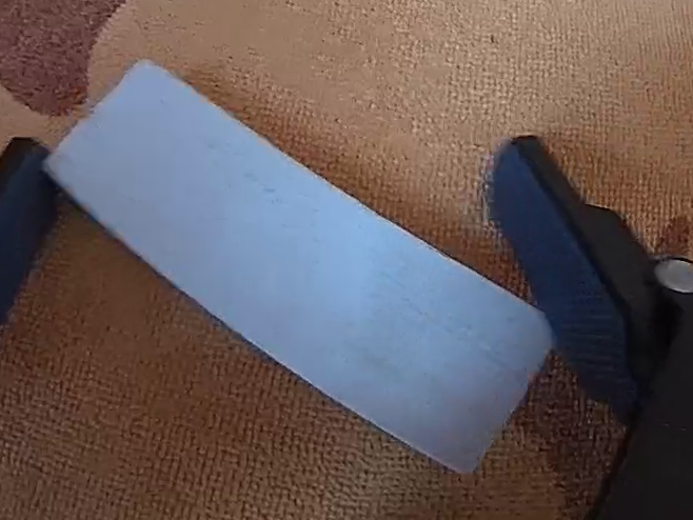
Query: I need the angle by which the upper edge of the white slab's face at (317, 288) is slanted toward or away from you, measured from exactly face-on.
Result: Away by 7°.
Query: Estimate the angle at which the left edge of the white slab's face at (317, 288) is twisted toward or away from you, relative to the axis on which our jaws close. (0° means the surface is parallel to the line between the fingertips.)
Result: Away by 4°.
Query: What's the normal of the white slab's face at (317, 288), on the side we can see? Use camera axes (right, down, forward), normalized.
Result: [0.04, -0.17, -0.98]
